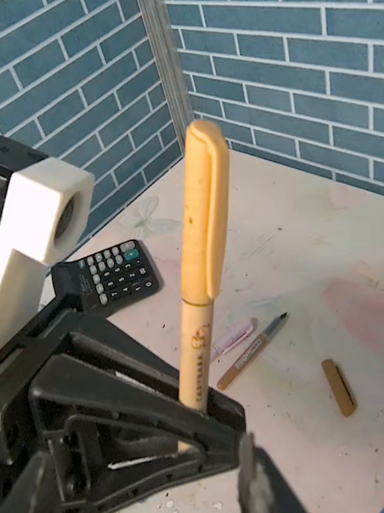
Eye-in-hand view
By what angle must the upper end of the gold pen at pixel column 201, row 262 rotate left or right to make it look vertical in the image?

turn it 4 degrees left

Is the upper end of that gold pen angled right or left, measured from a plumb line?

right

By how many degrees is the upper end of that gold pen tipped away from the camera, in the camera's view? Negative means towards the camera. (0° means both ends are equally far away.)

-32

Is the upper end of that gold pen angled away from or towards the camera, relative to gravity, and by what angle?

13 degrees away from the camera

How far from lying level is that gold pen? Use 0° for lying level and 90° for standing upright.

66 degrees

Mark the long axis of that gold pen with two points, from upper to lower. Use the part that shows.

column 212, row 121 and column 190, row 410

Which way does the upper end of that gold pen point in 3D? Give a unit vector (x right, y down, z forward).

[0.07, -0.88, -0.48]

